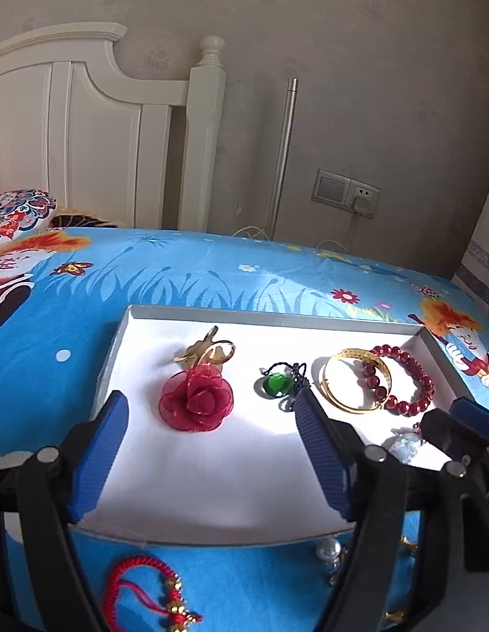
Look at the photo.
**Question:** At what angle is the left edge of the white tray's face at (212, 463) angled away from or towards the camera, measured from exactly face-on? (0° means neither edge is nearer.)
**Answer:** Towards by 7 deg

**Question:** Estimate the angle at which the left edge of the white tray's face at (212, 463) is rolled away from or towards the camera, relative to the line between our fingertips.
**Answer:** Towards by 6 deg

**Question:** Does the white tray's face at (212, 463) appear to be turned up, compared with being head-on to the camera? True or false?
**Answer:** True

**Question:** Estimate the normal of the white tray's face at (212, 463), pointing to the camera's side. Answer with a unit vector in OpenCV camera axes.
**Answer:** [0.18, -0.78, -0.60]

